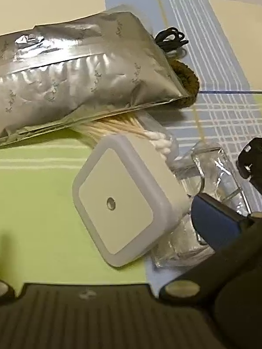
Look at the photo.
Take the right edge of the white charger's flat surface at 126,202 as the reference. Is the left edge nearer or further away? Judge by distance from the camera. further away
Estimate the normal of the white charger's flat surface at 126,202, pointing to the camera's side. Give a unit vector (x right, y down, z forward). x=-0.62, y=0.18, z=-0.77
